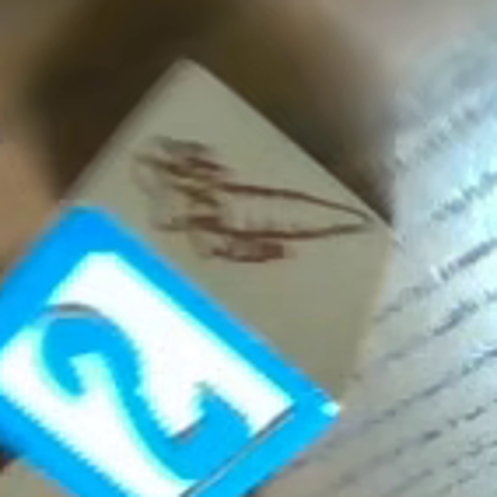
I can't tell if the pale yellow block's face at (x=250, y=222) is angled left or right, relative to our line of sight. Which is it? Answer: right
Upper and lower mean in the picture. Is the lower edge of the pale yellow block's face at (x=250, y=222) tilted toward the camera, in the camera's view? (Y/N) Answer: Y
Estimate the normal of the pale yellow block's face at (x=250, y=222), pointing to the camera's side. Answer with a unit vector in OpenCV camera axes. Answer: [0.53, -0.55, -0.64]
